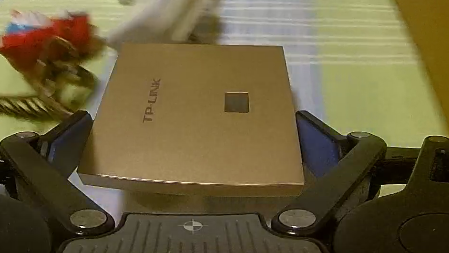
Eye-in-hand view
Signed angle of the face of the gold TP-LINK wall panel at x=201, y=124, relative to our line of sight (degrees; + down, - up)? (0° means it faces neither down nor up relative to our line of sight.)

-35

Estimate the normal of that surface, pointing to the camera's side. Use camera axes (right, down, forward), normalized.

x=0.04, y=-0.57, z=-0.82

